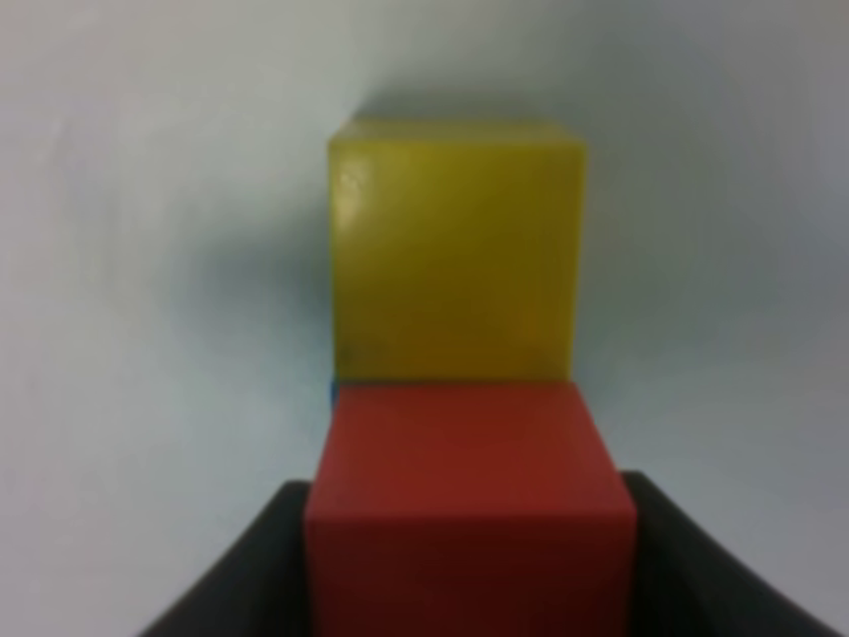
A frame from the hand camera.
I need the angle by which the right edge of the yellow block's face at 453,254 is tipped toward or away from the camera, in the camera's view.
3 degrees away
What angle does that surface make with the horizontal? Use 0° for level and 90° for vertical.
4 degrees
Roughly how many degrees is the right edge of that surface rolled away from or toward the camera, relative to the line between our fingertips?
1 degree toward
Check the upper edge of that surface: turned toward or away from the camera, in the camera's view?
toward
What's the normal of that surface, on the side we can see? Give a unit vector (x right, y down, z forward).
[0.02, 0.35, -0.94]
